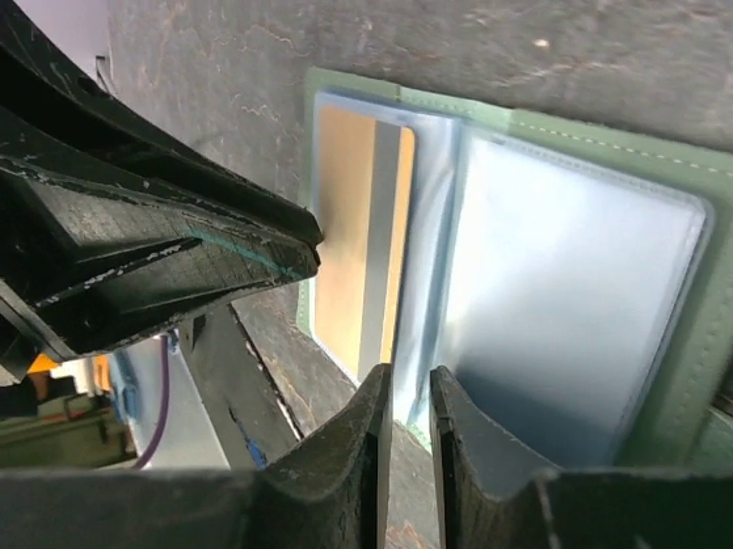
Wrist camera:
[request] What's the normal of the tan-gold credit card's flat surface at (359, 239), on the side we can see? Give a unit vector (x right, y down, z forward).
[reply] (-0.87, 0.09, -0.48)
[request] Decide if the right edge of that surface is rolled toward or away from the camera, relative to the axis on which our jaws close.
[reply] Toward.
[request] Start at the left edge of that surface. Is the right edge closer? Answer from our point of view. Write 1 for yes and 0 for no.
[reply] 1
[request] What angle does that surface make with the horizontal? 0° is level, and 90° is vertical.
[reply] 3°.
